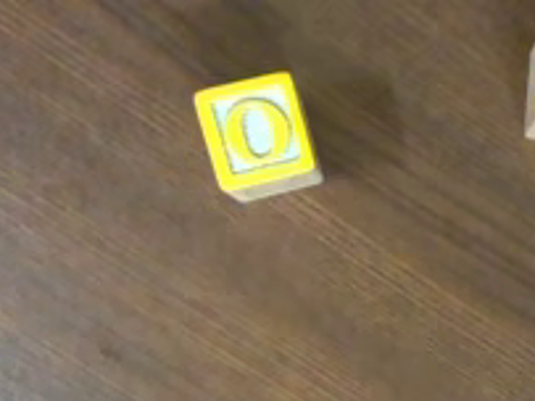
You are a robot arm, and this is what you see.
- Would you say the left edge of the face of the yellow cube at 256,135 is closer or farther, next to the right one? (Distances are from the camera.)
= farther
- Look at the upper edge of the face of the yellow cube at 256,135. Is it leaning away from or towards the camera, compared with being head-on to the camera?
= away from the camera
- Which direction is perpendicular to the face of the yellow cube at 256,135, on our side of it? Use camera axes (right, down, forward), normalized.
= x=-0.15, y=-0.10, z=-0.98
